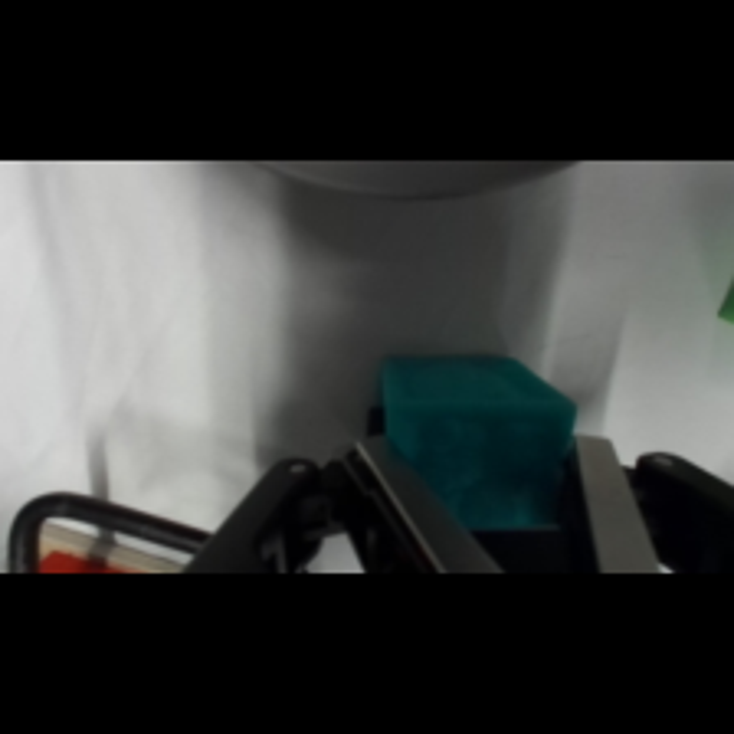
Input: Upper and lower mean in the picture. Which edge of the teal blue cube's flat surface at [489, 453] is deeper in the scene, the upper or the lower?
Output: Lower.
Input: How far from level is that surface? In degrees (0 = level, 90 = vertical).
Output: 5 degrees.
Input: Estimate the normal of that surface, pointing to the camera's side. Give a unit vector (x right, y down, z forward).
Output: [-0.03, 0.18, -0.98]
